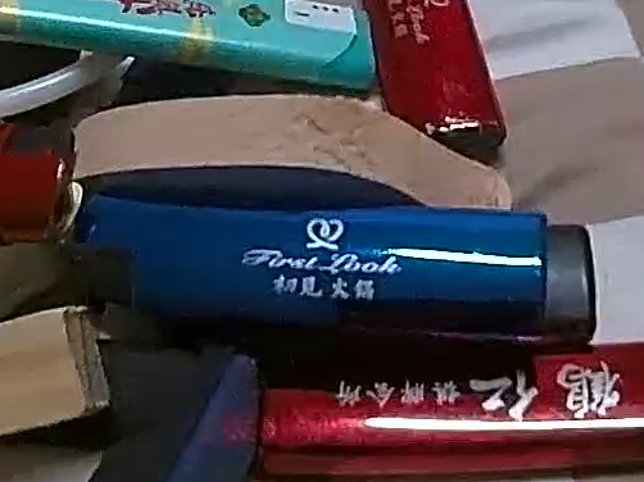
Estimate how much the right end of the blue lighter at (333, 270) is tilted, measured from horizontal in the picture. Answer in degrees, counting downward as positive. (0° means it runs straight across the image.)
3

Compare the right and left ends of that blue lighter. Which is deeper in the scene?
the left end

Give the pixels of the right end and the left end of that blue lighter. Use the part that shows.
(597, 279) and (70, 252)

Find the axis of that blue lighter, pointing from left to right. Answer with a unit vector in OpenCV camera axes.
(0.99, 0.04, -0.16)

